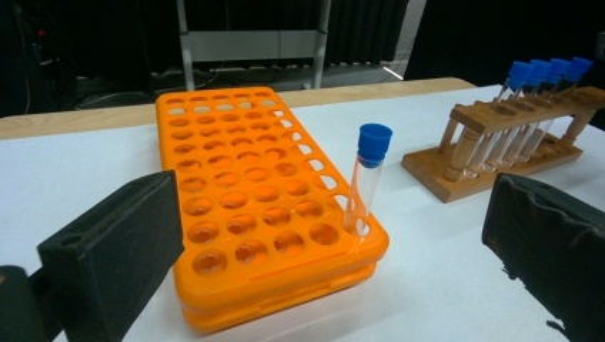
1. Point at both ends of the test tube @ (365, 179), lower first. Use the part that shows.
(351, 233) and (378, 124)
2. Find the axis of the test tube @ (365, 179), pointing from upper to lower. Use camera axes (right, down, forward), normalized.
[-0.07, 0.79, 0.60]
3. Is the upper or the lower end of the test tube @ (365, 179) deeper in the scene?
lower
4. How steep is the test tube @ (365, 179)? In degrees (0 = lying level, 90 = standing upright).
88 deg
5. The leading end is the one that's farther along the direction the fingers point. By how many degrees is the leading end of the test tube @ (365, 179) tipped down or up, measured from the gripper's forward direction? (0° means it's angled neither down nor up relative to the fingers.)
down by 71 deg
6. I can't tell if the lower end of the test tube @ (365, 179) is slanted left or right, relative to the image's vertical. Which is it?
left
